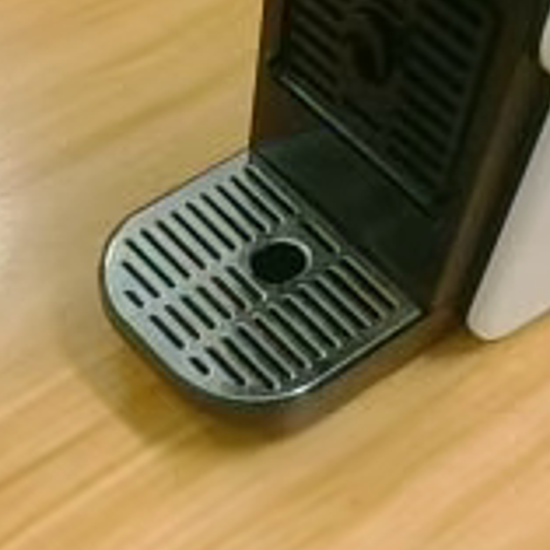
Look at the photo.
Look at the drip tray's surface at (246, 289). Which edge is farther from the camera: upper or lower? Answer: Upper.
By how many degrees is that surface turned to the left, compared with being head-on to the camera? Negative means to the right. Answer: -7
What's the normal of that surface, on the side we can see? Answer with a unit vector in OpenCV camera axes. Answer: x=0.11, y=-0.66, z=-0.74
